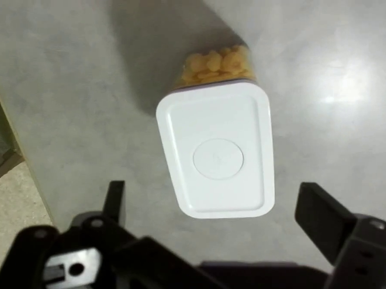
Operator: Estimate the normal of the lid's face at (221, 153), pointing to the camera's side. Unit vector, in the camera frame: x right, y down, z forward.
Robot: x=-0.09, y=0.49, z=-0.87
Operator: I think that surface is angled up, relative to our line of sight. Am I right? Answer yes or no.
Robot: no
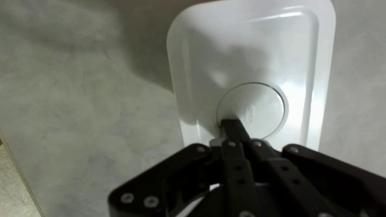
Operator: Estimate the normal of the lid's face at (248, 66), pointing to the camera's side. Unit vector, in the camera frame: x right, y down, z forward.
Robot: x=-0.02, y=0.43, z=-0.90
